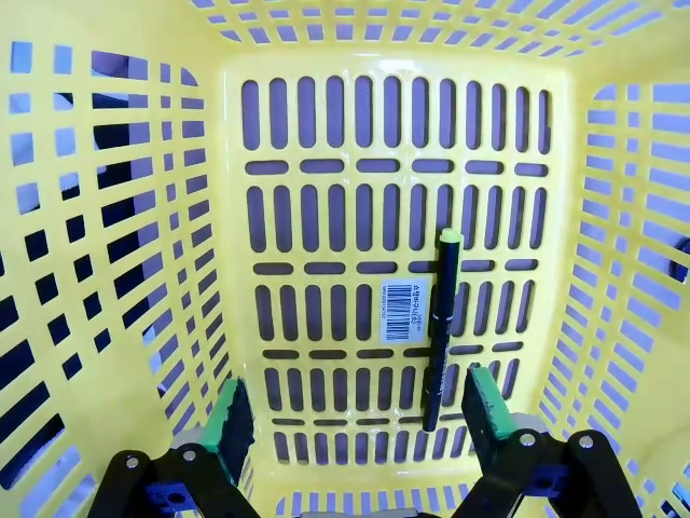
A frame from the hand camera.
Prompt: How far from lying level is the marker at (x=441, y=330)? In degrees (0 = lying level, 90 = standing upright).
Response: 1 degree

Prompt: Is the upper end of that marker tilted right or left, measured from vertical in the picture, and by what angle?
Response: 6 degrees right

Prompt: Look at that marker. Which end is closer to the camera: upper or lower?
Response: upper

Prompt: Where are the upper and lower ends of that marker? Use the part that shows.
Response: (x=449, y=229) and (x=428, y=431)

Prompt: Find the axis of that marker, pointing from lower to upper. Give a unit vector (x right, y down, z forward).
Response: x=-0.02, y=-0.94, z=-0.34

